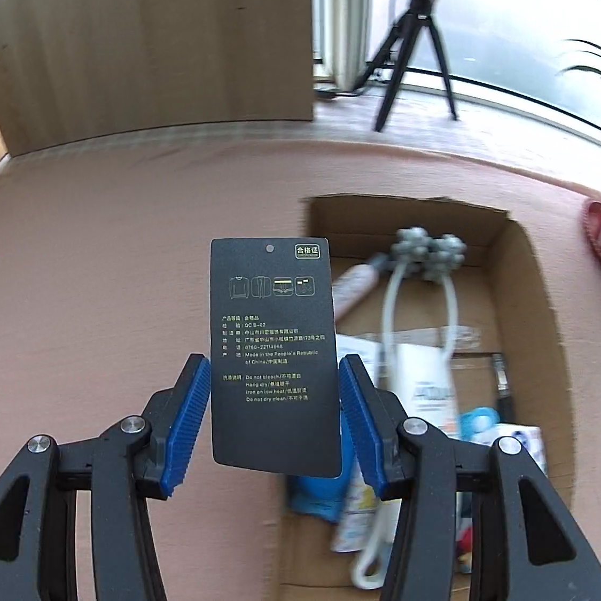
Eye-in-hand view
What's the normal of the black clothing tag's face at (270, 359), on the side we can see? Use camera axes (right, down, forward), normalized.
(0.08, -0.21, -0.97)

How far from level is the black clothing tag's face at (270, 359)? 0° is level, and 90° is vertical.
16°.

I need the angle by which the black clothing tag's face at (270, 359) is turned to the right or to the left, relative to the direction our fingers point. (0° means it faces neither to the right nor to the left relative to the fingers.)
0°.

